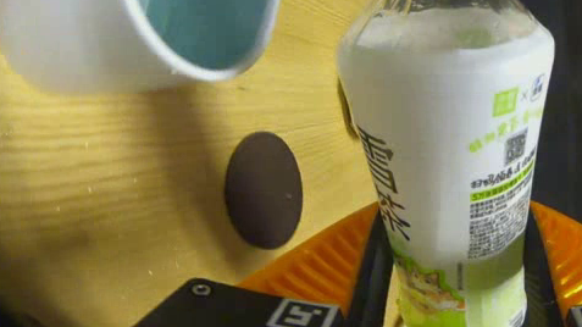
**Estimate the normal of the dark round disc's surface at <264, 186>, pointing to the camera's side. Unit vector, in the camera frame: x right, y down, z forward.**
x=0.82, y=-0.04, z=-0.57

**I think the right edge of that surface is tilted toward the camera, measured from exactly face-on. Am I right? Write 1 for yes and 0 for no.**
0

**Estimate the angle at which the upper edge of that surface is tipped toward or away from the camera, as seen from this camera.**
0°.

